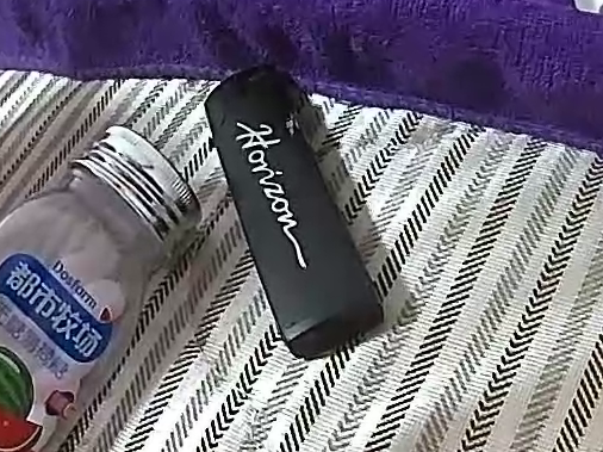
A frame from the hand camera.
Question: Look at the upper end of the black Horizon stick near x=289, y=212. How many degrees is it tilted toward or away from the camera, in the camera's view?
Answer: 42 degrees away

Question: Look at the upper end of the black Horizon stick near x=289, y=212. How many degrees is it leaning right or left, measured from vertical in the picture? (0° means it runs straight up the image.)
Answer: 20 degrees left

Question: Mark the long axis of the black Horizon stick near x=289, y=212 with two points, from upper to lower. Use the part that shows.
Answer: x=241, y=72 and x=343, y=351

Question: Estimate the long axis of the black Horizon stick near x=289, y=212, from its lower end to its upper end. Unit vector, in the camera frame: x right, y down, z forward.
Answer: x=-0.29, y=-0.73, z=0.62

